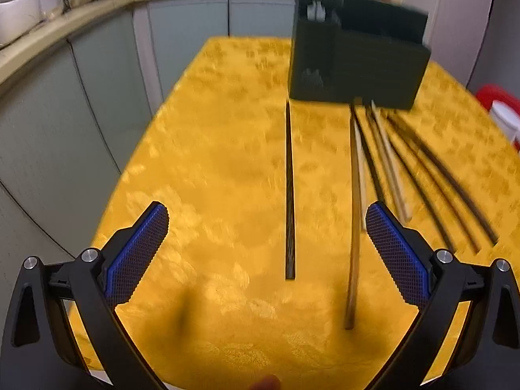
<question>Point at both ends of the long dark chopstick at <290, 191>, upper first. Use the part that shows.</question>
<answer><287, 101> and <290, 280></answer>
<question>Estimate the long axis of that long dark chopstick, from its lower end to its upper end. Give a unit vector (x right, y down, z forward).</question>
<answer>[0.07, -0.79, 0.60]</answer>
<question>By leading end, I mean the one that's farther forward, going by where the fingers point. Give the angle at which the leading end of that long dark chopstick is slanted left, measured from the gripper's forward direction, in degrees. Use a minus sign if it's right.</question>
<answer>-4</answer>
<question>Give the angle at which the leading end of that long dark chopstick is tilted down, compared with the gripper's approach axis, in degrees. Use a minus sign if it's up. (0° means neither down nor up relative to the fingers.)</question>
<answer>-24</answer>
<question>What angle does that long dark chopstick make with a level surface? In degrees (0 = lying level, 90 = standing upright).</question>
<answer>1°</answer>
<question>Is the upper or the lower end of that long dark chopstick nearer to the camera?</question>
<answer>lower</answer>
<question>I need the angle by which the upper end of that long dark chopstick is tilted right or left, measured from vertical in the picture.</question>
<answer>1° left</answer>
